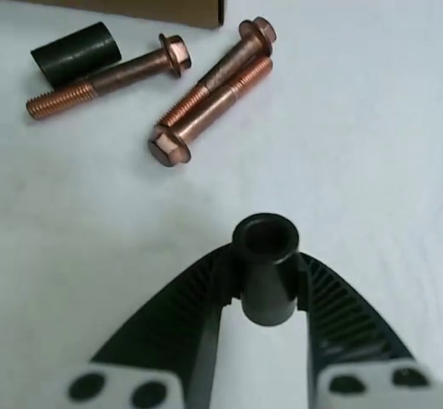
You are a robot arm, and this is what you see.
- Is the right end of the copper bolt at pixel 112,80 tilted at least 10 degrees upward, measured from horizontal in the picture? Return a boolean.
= True
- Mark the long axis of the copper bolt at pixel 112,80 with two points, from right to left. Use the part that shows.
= 188,51 and 28,112
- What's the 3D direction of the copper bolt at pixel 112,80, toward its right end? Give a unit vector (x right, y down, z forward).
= x=0.91, y=-0.42, z=0.02
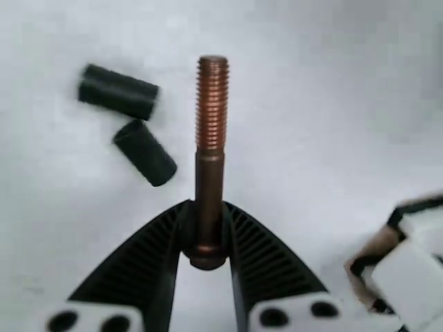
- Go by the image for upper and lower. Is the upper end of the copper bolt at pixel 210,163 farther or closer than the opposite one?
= Closer.
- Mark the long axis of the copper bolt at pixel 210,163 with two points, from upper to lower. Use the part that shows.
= 213,56 and 207,269
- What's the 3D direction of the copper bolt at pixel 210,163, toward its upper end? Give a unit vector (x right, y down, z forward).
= x=0.04, y=-0.96, z=-0.28
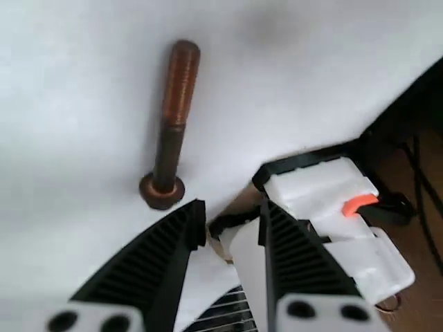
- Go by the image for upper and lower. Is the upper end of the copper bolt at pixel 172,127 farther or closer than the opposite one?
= Closer.
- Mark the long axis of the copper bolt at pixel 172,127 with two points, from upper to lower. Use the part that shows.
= 186,40 and 158,209
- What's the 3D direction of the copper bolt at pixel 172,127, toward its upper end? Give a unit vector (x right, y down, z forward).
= x=0.23, y=-0.69, z=-0.68
